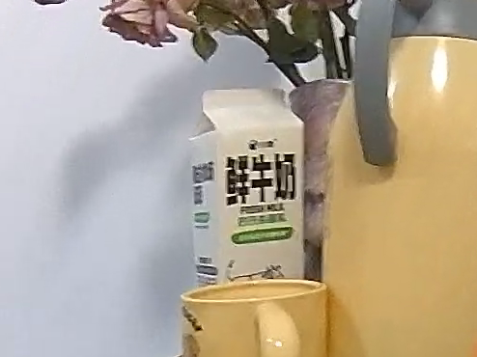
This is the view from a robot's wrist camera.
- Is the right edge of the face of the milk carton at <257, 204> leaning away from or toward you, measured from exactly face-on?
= Away.
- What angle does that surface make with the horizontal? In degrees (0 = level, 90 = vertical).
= 88 deg.
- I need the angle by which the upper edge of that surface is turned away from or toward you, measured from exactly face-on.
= 3 deg away.
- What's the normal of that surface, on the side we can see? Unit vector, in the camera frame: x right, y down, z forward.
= [0.30, -0.08, -0.95]
